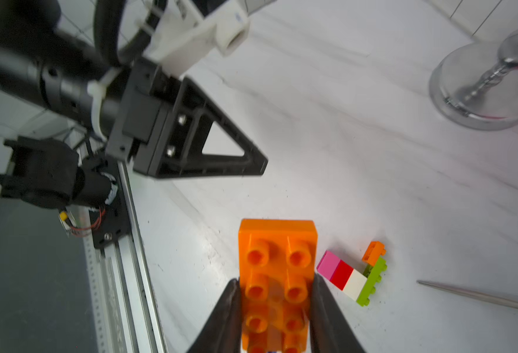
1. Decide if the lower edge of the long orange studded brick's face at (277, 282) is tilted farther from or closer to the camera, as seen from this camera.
Farther from the camera
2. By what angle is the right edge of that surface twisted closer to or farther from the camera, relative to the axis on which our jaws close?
1 deg farther from the camera
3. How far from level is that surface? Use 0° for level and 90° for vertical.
32 deg
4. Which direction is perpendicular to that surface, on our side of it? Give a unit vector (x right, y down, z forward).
(-0.08, 0.19, -0.98)
